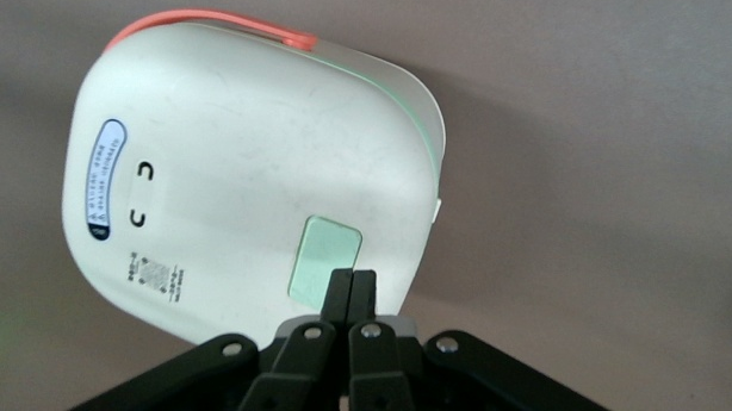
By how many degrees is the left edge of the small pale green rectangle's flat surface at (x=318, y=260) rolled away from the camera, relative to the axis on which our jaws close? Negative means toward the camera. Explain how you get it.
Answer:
Normal (right, down, forward): (-0.13, 0.37, -0.92)
Line between the fingertips: (1.00, -0.01, -0.06)
Result: 5
